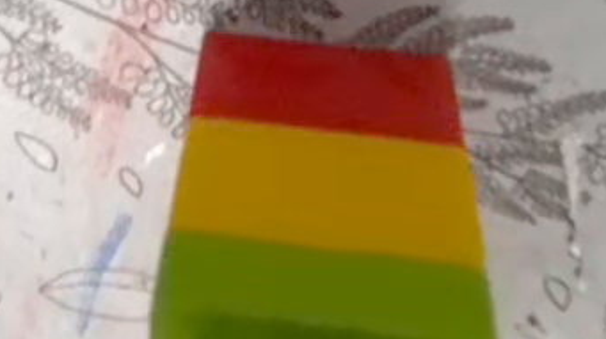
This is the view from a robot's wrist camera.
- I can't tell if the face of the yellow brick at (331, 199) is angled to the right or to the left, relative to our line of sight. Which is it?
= Right
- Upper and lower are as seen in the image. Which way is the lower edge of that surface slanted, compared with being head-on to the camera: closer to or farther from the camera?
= Closer
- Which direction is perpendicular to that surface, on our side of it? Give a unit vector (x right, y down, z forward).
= [0.12, -0.82, -0.56]
